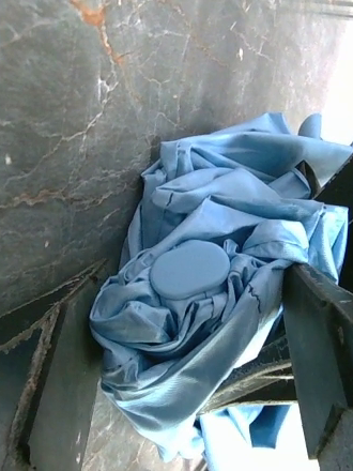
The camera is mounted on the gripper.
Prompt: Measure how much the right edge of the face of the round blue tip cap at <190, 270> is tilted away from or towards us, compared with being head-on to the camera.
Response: 0°

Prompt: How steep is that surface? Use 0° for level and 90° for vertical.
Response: 83°

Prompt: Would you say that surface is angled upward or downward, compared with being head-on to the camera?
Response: Upward

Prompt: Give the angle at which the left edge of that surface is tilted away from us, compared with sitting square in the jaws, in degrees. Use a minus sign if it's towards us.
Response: -1

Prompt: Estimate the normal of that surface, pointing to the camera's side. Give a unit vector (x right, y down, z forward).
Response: [-0.02, -0.56, -0.83]

